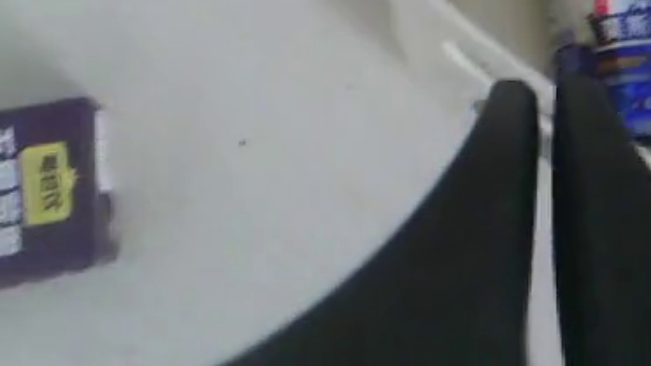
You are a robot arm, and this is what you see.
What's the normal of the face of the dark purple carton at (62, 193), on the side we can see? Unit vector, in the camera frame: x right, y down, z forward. x=0.00, y=-0.08, z=-1.00
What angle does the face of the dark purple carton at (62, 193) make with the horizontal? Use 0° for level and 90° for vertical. 4 degrees.
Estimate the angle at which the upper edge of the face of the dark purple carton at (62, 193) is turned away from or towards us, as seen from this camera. Away from us by 5 degrees.
